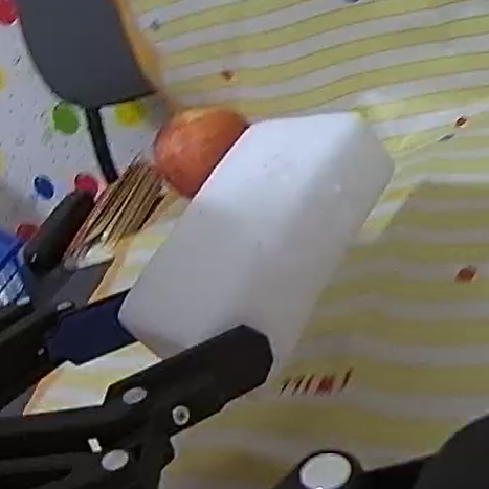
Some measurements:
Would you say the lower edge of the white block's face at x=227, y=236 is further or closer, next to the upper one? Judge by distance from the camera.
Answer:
Closer.
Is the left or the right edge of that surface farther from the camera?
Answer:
The left edge.
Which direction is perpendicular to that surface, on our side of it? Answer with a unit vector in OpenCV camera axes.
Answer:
x=-0.53, y=-0.64, z=-0.56
